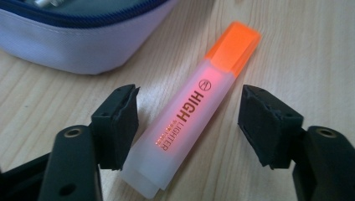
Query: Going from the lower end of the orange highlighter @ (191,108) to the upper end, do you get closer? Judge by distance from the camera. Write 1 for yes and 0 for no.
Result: 0
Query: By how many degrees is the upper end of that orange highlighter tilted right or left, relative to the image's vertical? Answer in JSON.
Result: {"direction": "right", "degrees": 36}
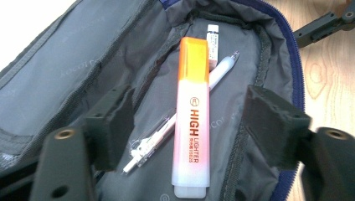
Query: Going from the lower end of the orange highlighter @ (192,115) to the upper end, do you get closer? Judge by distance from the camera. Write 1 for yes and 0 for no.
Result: 0
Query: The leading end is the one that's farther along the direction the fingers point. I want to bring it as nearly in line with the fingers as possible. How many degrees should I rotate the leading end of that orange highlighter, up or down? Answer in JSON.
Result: {"turn": "down", "degrees": 54}
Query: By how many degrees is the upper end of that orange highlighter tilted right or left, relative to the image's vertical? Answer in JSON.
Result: {"direction": "right", "degrees": 2}
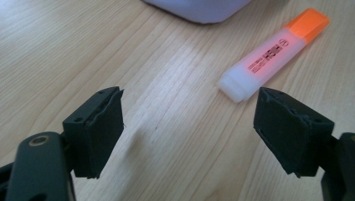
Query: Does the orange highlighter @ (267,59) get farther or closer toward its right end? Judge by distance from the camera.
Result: Farther.
